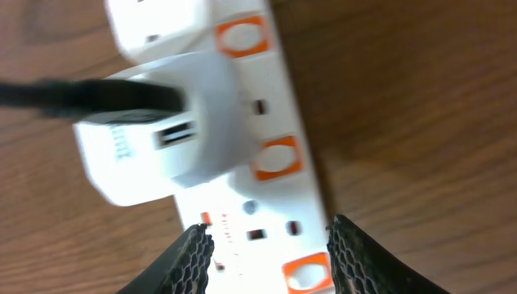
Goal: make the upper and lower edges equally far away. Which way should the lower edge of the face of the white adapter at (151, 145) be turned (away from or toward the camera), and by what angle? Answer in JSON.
{"turn": "toward", "degrees": 7}

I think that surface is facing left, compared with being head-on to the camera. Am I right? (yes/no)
Yes.

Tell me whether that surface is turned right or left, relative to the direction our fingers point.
Left.

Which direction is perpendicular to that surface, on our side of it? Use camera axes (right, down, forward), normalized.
[-0.24, 0.10, -0.96]

